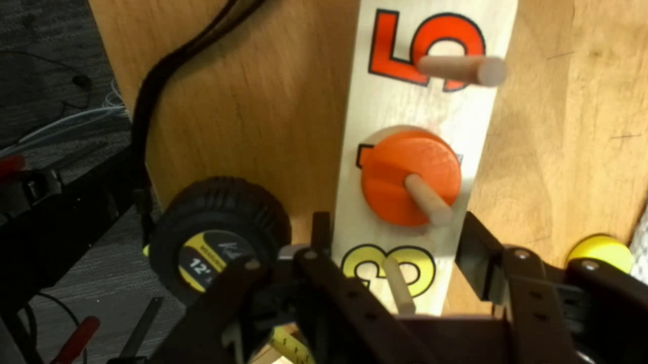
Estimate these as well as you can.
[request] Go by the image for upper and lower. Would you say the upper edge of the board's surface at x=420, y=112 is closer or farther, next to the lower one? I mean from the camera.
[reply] Closer
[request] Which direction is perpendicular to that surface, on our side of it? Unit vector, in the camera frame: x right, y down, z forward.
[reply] [0.00, 0.33, -0.94]
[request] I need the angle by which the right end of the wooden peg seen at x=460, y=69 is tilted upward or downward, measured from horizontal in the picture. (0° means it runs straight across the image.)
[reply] Down by 5°
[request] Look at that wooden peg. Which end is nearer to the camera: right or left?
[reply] Right
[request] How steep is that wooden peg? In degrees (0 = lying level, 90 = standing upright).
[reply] 87°
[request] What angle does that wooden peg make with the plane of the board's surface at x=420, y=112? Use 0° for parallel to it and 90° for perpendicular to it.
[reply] 87°
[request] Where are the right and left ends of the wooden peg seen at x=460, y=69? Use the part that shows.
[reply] x=506, y=73 and x=416, y=65
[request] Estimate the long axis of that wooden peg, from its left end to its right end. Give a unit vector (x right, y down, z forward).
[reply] [0.05, 0.32, -0.94]
